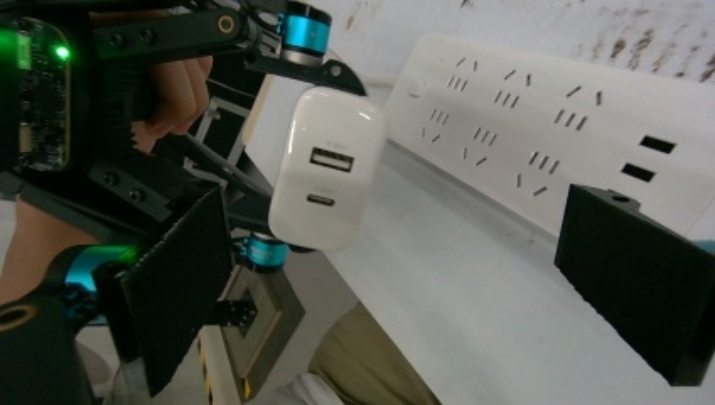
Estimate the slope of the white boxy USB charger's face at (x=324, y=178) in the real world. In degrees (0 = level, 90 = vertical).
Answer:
59°
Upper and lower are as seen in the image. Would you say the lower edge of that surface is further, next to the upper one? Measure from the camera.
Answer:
yes
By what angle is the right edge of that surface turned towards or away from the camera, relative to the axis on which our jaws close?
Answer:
2° away
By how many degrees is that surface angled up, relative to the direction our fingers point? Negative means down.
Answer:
-1
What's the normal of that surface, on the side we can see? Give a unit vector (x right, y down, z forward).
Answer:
(0.04, 0.33, -0.94)
